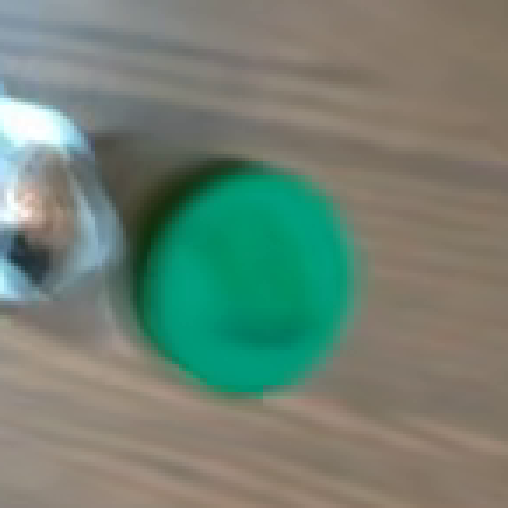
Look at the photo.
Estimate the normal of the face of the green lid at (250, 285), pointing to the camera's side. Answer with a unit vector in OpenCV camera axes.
[0.51, 0.27, -0.82]

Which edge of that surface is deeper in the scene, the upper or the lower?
Lower

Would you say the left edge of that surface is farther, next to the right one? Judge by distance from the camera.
Nope

